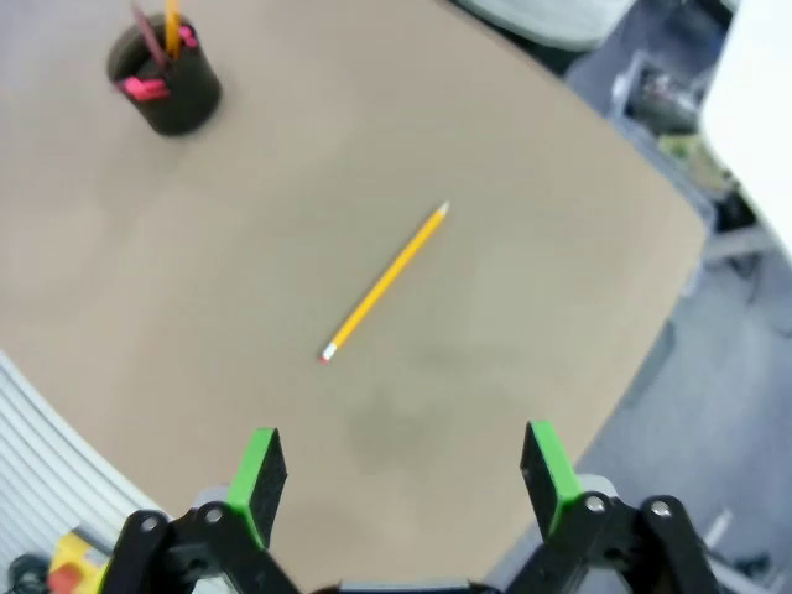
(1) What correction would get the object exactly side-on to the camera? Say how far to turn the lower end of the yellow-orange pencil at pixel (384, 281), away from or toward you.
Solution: turn it away from me by 3 deg
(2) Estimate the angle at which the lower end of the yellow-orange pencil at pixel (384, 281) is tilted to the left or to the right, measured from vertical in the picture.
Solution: left by 39 deg
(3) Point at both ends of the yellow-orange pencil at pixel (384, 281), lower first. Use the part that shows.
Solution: (321, 360) and (449, 202)
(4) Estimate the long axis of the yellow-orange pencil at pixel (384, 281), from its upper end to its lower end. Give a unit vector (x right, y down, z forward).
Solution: x=-0.63, y=0.78, z=-0.03
